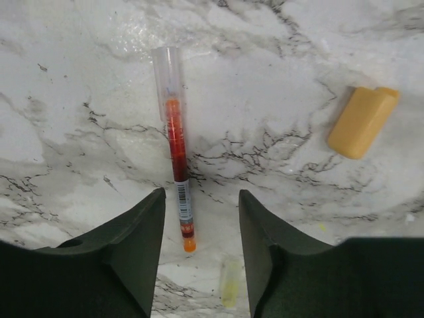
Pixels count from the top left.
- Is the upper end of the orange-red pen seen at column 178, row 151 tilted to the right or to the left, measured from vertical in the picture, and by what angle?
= Left by 7 degrees.
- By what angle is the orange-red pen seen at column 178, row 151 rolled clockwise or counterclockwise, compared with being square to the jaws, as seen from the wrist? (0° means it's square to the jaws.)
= CCW by 6 degrees.
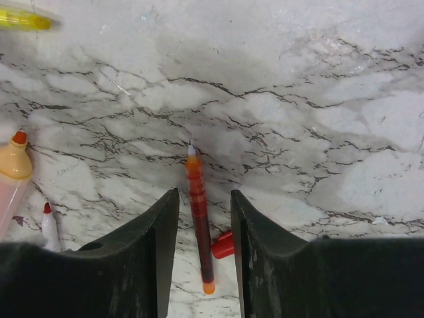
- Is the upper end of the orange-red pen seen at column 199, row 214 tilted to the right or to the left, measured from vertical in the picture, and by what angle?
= Left by 8 degrees.
